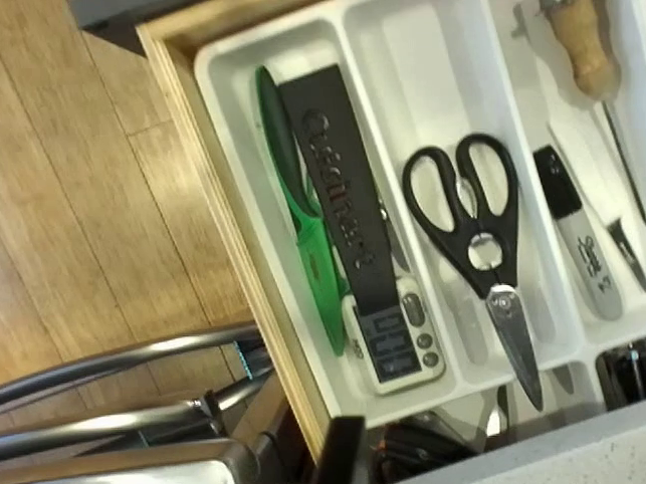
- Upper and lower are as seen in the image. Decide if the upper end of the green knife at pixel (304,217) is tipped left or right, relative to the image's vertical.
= left
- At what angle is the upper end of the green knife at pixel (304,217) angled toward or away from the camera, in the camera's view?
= toward by 1°
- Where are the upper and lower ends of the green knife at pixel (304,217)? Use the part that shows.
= (258,67) and (347,353)
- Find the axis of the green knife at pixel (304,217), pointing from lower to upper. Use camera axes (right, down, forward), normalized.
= x=-0.28, y=-0.96, z=-0.06
